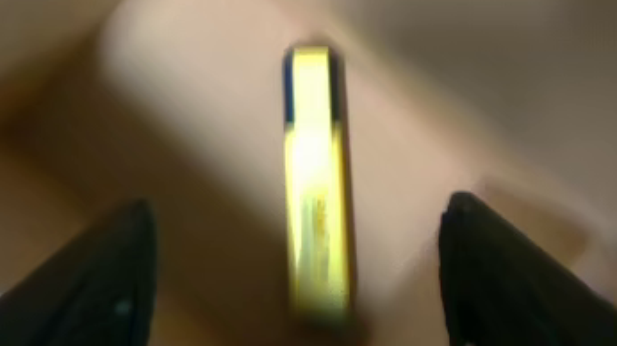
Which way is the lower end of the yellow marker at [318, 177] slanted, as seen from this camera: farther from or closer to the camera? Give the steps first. Ends: lower [324, 322]; upper [312, 46]
Axis, upper to lower (right, down, forward): [0.04, 0.97, 0.22]
Result: farther
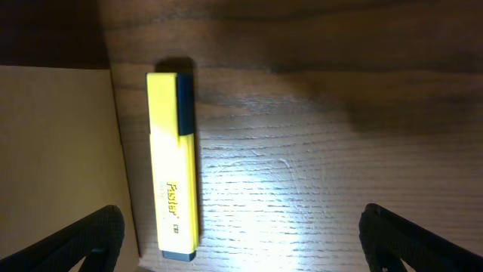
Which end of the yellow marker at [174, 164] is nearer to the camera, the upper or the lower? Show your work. Ends: upper [170, 73]; lower [177, 263]
Axis, lower to upper (right, down, forward): [0.04, -0.96, -0.27]
Result: upper
